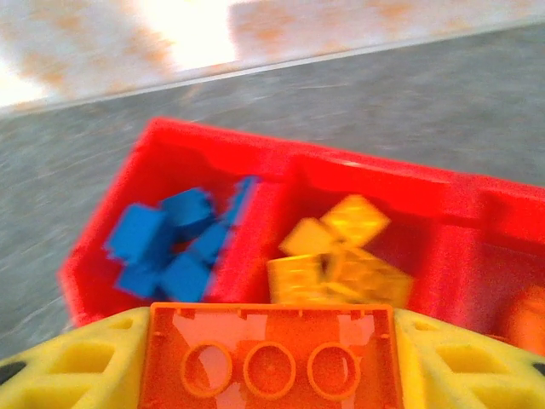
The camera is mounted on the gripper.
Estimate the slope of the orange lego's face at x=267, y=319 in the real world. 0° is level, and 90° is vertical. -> 10 degrees
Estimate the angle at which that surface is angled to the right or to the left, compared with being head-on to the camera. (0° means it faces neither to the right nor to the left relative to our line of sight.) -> to the left by 2 degrees
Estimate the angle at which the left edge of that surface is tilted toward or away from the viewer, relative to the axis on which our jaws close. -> 0 degrees
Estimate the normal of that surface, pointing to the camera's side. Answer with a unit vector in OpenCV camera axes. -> [-0.01, -0.43, -0.90]
